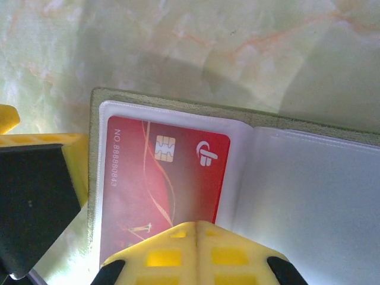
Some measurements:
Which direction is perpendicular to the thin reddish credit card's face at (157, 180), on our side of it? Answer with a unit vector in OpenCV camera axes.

[-0.26, 0.19, -0.95]

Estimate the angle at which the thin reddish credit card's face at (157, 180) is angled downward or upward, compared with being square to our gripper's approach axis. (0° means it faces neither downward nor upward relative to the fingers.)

14 degrees up

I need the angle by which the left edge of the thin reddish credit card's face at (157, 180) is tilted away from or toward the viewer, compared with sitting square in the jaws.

14 degrees away

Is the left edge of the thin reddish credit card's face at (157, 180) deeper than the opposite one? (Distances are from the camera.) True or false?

True

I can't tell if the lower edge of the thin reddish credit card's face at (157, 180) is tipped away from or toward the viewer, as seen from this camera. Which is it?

Away

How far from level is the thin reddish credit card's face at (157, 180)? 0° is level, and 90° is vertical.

18 degrees

